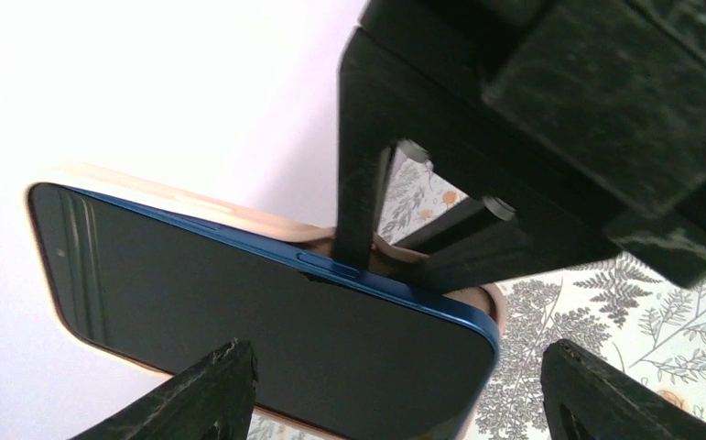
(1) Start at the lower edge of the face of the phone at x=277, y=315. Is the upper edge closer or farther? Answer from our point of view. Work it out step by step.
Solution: Normal (right, down, forward): [-0.29, 0.46, -0.84]
Result: closer
